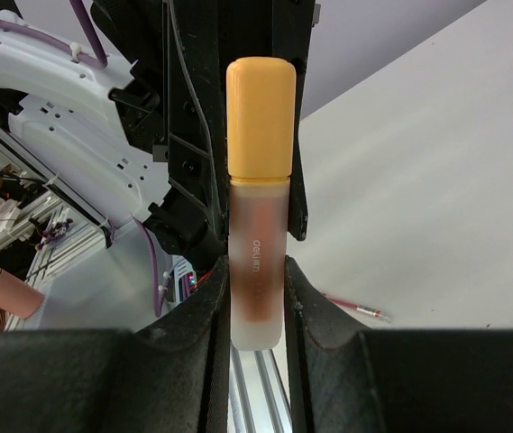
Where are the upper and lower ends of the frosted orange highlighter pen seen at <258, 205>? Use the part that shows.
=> <260, 57> and <256, 349>
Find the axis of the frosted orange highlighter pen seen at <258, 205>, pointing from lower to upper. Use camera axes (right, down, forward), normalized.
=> (0.01, -0.93, -0.36)
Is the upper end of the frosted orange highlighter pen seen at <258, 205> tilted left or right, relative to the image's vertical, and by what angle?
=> right by 1 degree
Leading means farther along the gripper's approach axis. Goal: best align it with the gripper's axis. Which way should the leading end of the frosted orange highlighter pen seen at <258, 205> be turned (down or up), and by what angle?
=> turn it down by 62 degrees
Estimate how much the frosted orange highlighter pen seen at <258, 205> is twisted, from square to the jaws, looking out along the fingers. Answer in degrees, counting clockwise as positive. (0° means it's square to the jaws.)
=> 2
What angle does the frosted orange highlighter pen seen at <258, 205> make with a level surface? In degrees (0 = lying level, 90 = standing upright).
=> 54 degrees
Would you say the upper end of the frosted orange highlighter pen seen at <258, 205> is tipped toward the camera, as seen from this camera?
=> yes
